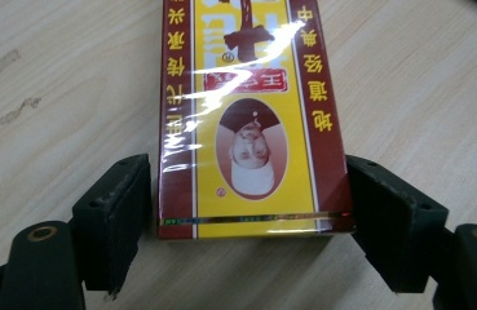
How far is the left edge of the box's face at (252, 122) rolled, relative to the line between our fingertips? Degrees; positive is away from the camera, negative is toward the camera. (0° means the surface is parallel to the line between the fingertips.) 0
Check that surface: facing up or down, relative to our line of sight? up
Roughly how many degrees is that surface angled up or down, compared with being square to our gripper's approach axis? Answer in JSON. {"direction": "up", "degrees": 34}
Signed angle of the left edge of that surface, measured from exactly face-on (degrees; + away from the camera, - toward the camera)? -7
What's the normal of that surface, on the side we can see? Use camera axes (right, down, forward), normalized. [0.06, -0.29, -0.96]
